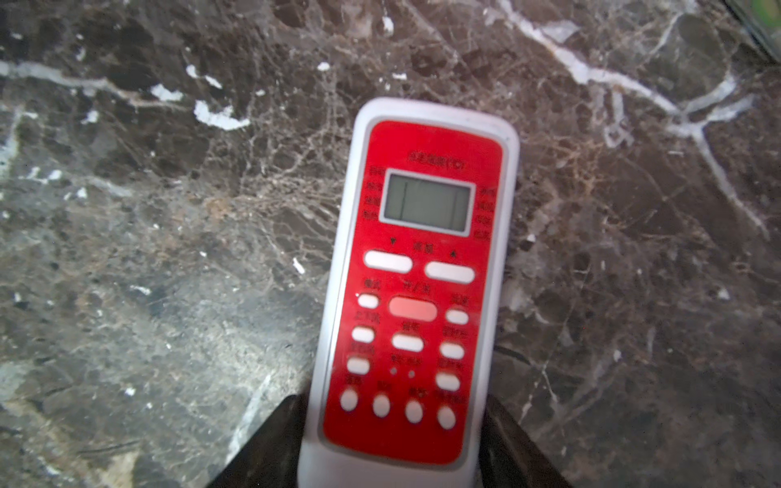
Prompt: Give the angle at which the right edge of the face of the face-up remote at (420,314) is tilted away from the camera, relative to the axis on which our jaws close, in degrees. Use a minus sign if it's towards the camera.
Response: 0

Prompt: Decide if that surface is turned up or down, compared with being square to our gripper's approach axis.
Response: Up.

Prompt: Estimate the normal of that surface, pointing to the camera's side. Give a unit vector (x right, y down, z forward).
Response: (0.02, -0.09, -1.00)

